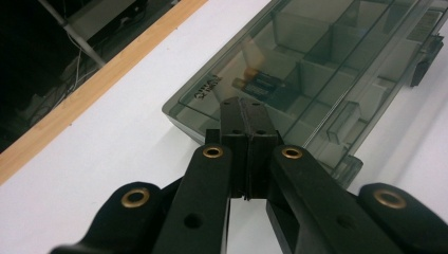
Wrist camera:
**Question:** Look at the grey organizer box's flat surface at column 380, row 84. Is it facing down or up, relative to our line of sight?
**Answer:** Up.

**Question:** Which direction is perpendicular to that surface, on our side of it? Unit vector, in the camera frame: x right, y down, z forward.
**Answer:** x=-0.35, y=-0.56, z=-0.75

